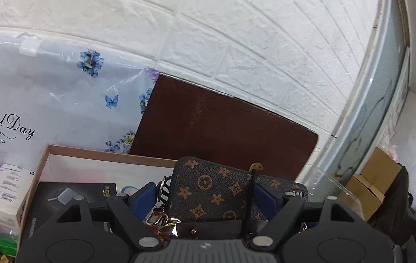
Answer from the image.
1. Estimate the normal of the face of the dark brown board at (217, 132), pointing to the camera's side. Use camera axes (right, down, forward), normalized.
(0.43, 0.43, -0.80)
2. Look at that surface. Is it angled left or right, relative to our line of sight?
Right
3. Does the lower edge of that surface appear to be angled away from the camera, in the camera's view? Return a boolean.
True
